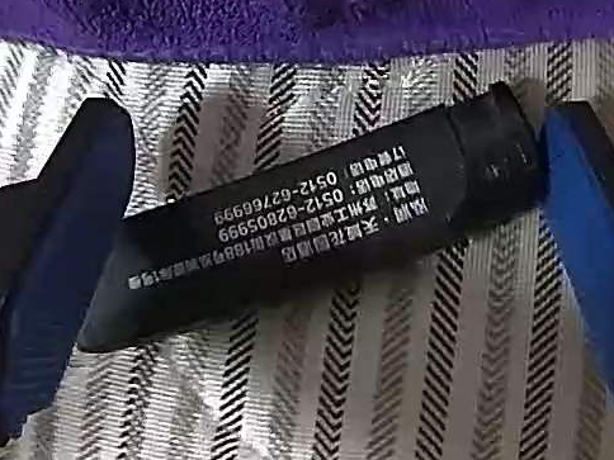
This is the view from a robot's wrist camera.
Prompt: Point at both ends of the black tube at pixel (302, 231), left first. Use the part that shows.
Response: (64, 305) and (535, 136)

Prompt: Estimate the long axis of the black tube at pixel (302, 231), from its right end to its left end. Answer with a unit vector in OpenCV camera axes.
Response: [-0.93, 0.35, 0.12]

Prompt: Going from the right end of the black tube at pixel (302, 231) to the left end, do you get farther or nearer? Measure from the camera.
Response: farther

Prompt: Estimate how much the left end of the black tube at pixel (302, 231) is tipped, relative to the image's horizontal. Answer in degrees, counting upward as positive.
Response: -20

